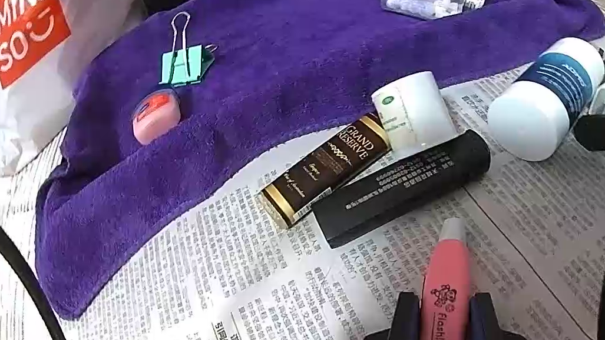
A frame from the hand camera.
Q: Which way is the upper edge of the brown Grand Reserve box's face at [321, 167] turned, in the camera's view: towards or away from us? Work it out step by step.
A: Normal (right, down, forward): (-0.23, -0.58, -0.78)
Result: Away from us.
